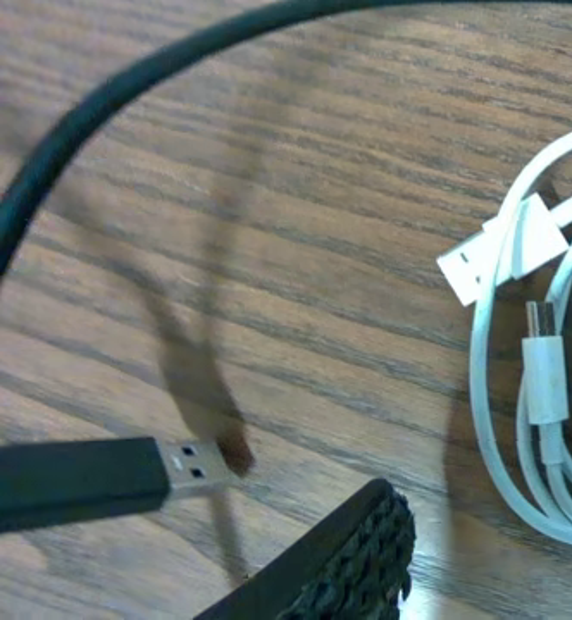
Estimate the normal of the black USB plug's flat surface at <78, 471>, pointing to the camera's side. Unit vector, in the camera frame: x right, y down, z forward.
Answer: [0.71, -0.55, -0.44]
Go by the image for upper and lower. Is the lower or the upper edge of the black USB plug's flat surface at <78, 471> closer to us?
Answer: lower
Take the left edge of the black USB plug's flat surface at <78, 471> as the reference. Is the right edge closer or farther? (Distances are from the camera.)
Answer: farther
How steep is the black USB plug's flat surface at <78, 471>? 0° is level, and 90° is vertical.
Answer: 85°
